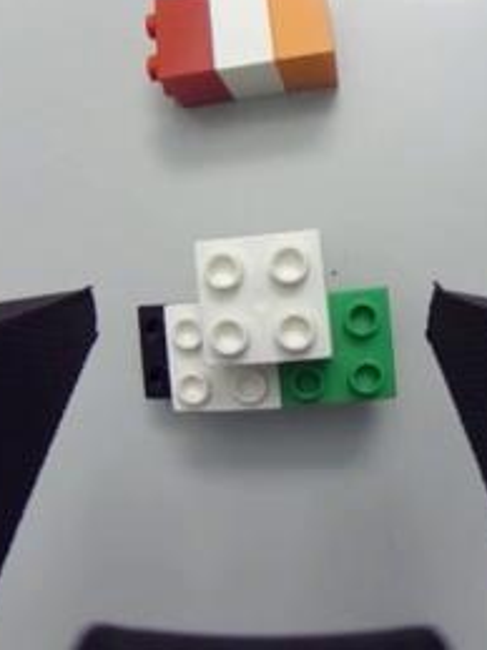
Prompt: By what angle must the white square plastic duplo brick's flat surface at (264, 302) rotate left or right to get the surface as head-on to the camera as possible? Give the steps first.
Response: Normal (right, down, forward): (-0.20, 0.03, -0.98)
Result: Turn it 9° right

